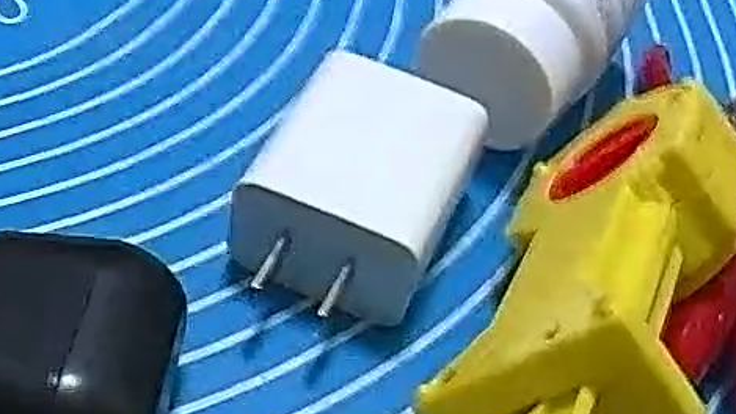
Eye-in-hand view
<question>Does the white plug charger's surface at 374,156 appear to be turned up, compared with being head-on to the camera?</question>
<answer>yes</answer>
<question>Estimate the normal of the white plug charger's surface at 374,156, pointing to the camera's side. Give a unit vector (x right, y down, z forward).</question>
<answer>[0.19, -0.68, -0.70]</answer>
